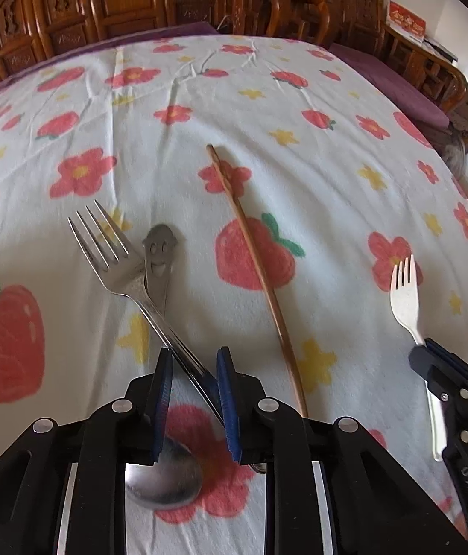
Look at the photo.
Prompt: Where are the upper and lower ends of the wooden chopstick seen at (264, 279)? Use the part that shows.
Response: (208, 144) and (306, 418)

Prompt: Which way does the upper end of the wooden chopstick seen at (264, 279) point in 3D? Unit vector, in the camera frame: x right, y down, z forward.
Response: [-0.30, -0.90, 0.31]

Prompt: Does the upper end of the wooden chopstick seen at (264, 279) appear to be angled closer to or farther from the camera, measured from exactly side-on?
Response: Farther.

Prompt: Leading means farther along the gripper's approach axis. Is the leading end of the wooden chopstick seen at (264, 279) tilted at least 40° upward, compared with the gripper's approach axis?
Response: Yep.

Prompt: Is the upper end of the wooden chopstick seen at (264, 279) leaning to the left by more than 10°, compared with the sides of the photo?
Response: Yep.

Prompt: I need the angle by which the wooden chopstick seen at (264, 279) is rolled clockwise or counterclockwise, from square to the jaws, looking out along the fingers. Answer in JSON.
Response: {"direction": "CCW", "degrees": 17}

